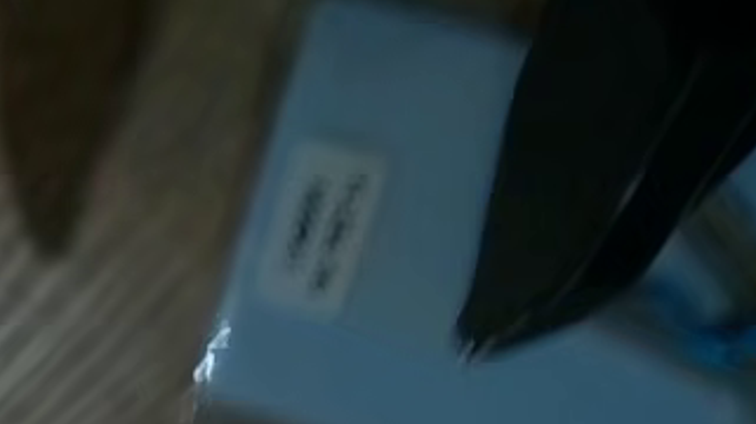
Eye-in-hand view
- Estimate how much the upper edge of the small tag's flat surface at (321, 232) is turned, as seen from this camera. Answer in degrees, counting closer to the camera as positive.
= 13
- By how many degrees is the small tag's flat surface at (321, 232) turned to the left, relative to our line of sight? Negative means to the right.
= 5
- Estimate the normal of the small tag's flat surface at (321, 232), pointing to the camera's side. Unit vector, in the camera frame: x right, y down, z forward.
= (-0.03, 0.21, -0.98)
